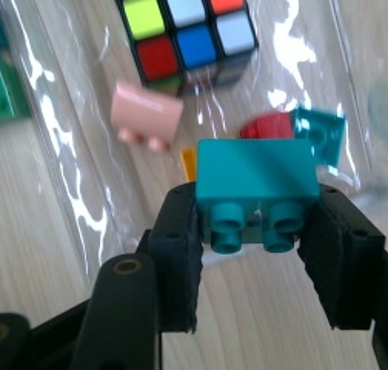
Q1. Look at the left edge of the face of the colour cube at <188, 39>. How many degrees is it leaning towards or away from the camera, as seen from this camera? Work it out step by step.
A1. Normal (right, down, forward): (0.06, 0.11, -0.99)
Result: 3 degrees towards the camera

